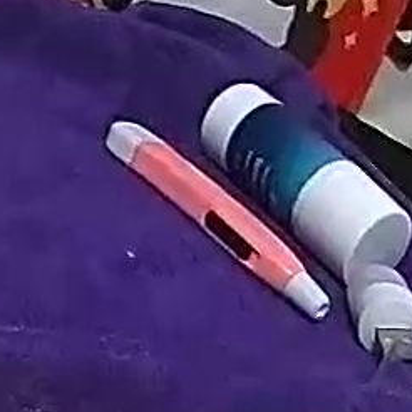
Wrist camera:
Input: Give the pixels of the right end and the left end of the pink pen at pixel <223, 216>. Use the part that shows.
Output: <329, 313> and <110, 127>
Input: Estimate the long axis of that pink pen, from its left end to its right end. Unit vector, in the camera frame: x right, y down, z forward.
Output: x=0.71, y=0.57, z=-0.41
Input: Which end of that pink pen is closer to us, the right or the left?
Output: the right end
